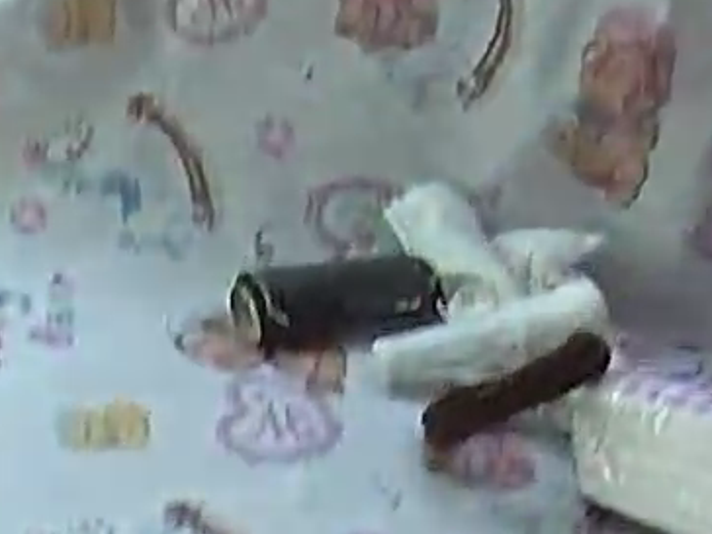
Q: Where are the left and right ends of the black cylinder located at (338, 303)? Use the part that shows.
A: (232, 320) and (444, 289)
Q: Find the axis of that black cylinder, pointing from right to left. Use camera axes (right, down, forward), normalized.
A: [-0.83, 0.13, -0.54]
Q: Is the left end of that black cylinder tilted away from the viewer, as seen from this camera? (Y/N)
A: N
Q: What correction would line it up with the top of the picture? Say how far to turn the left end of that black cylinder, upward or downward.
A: turn it up by 8°
